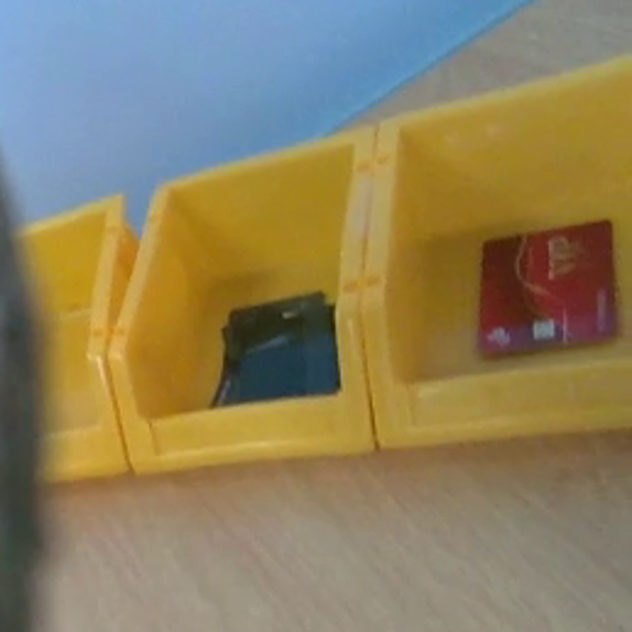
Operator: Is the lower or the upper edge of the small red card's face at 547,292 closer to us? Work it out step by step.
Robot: Normal (right, down, forward): (-0.24, -0.71, -0.67)
Result: lower
